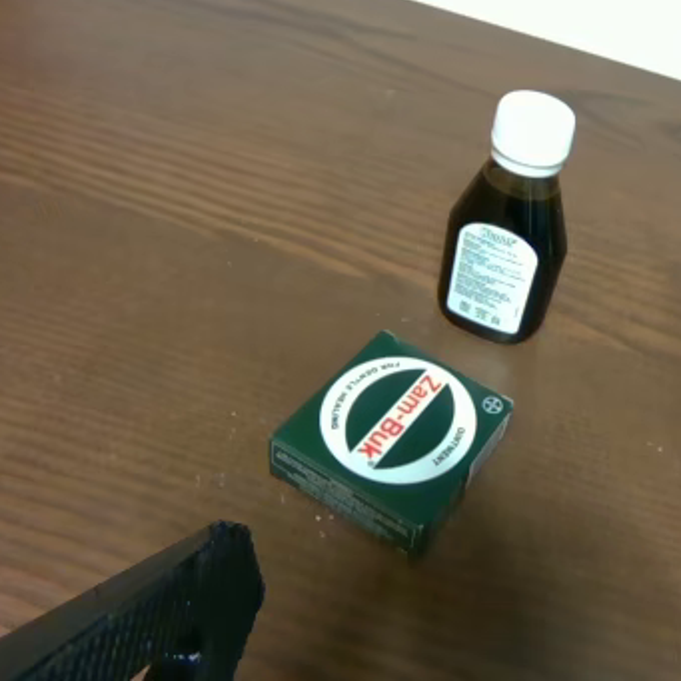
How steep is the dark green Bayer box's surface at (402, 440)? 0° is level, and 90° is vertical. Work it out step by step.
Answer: Normal (right, down, forward): (-0.01, -0.59, -0.81)
Up: (0.00, -0.66, -0.75)
Result: 5°
